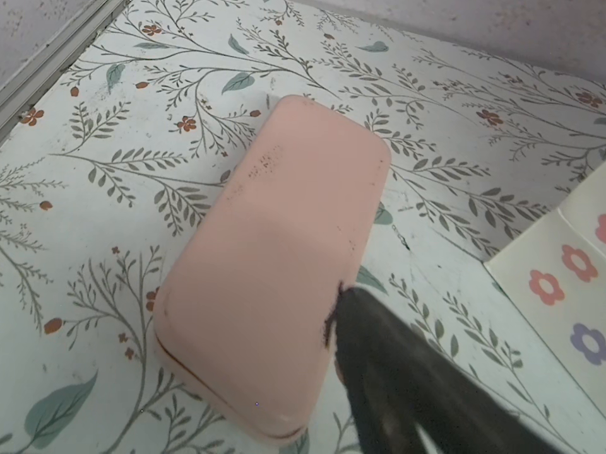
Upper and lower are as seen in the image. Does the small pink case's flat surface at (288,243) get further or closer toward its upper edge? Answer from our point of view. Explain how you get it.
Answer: Normal (right, down, forward): [0.31, -0.50, -0.81]
Result: Further
